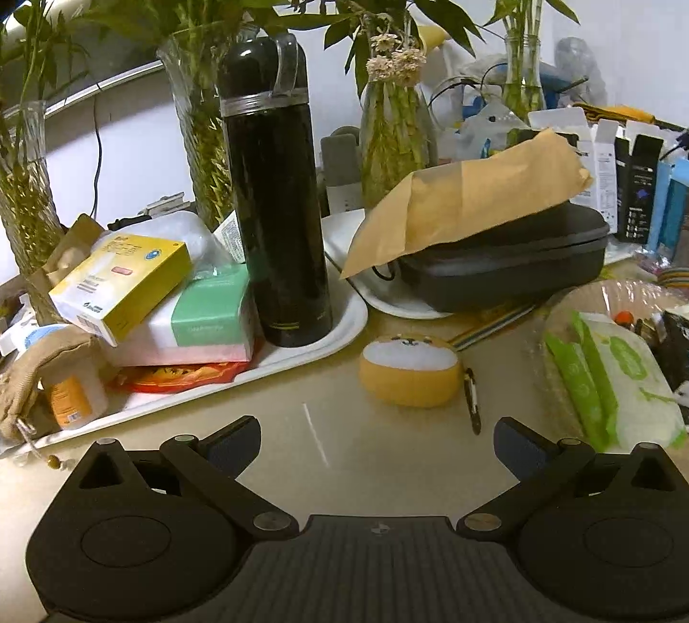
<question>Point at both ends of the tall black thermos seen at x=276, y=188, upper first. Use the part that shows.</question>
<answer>x=263, y=32 and x=300, y=347</answer>
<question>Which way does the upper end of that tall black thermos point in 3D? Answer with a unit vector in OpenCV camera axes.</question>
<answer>(-0.07, -0.83, -0.55)</answer>
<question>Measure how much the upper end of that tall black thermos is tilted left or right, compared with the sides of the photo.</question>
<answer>left by 7 degrees</answer>
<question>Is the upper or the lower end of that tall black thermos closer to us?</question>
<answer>the upper end</answer>
